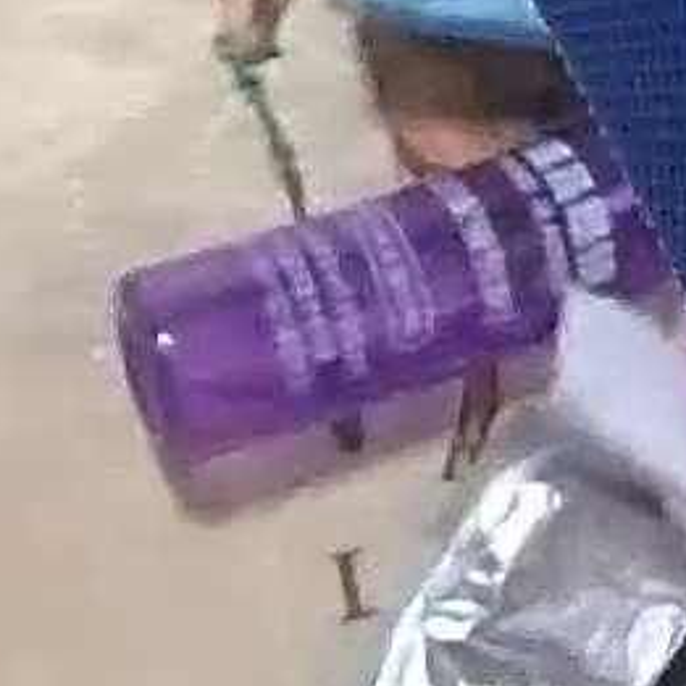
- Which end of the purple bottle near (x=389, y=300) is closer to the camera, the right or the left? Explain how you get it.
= Ends: right (x=637, y=183); left (x=132, y=397)
Axis, left to right (right, down, forward): x=0.90, y=-0.36, z=0.23
Result: Left.
